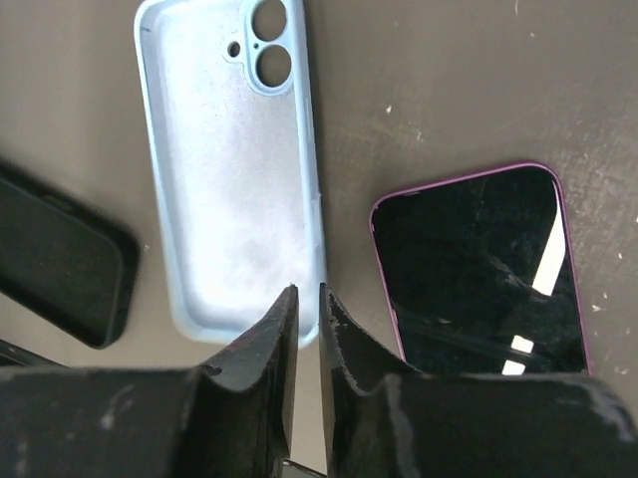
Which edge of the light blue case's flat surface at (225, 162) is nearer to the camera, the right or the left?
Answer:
Right.
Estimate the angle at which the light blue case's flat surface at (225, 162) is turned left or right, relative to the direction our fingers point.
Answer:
22° left.
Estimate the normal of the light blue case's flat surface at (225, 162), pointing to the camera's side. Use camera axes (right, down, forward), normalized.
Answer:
[-0.30, 0.23, -0.93]
